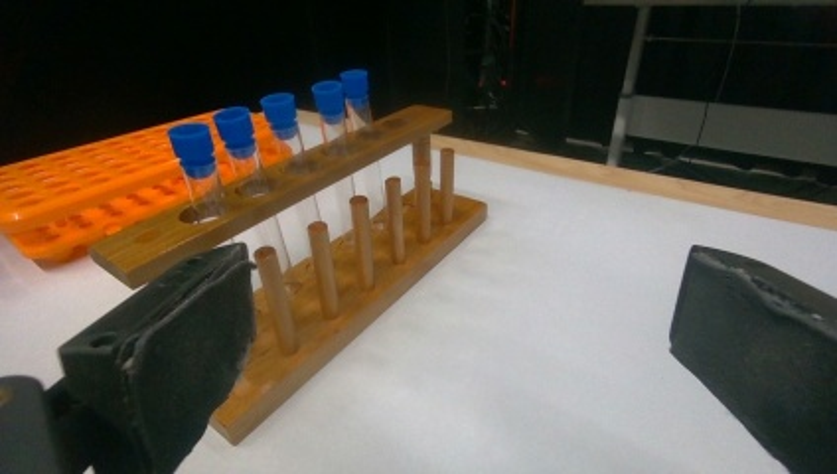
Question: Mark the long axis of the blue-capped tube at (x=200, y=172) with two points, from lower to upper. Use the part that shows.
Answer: (x=212, y=220) and (x=187, y=123)

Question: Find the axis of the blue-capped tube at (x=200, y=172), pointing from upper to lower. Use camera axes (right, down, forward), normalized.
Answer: [-0.08, 0.78, 0.62]

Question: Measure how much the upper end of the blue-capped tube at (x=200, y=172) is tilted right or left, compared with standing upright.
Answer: Right by 2°

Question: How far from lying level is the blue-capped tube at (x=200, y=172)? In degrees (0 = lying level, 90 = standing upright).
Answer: 80°

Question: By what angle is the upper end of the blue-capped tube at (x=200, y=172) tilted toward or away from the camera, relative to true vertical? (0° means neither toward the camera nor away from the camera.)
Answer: Toward by 9°

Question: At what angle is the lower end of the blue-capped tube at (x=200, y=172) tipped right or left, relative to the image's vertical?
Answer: Right by 15°

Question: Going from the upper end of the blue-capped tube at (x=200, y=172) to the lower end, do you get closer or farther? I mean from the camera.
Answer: Farther

